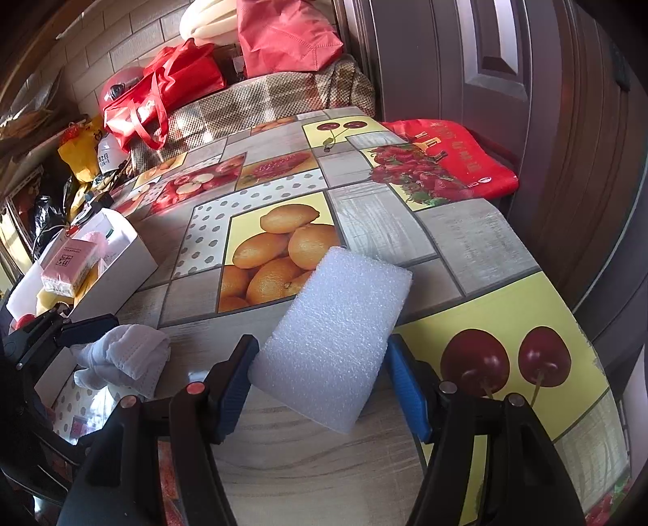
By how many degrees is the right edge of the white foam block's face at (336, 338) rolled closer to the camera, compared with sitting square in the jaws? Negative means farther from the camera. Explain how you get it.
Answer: Normal (right, down, forward): [-0.12, -0.66, -0.74]
Line between the fingertips: [1.00, 0.00, 0.01]
Result: 8
